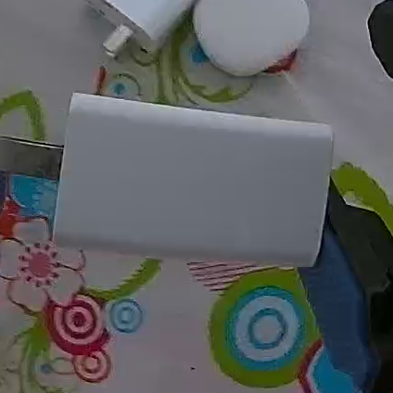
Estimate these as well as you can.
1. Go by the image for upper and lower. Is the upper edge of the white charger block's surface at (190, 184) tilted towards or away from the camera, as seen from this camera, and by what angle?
6° towards
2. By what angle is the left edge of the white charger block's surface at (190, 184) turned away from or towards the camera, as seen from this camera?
8° towards
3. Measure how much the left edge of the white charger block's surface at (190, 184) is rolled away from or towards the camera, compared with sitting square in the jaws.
2° towards
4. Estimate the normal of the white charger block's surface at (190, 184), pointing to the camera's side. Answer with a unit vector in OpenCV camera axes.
(0.15, 0.12, -0.98)
